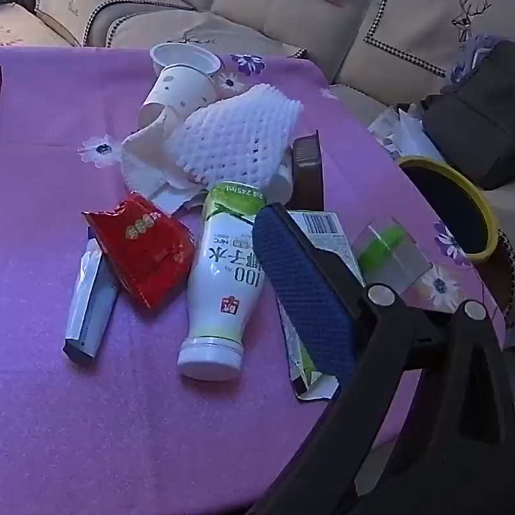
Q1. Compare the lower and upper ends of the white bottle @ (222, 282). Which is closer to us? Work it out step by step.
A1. Ends: upper (228, 182); lower (209, 380)
Axis, lower to upper (right, down, forward): x=-0.01, y=-0.86, z=0.51
Result: The lower end.

